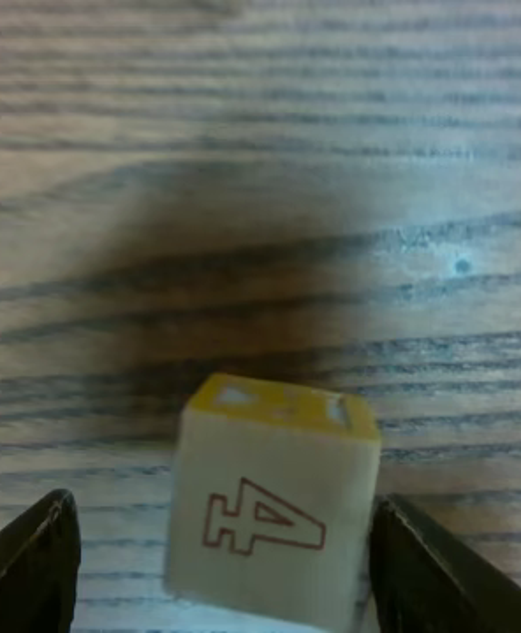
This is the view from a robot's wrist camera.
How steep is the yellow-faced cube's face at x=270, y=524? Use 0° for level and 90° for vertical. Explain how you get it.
Normal (right, down, forward): (-0.04, -0.04, -1.00)
Up: (-0.06, 0.08, -0.99)
Result: 7°
